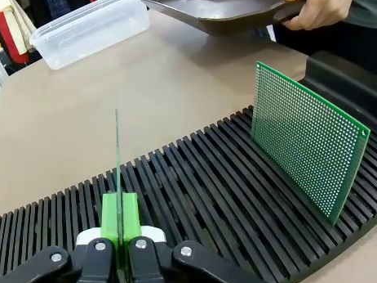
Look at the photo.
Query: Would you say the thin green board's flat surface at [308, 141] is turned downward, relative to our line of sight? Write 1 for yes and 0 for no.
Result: 1
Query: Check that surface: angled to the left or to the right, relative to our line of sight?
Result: To the left.
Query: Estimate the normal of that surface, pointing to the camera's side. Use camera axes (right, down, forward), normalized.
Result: [-0.93, 0.21, -0.30]
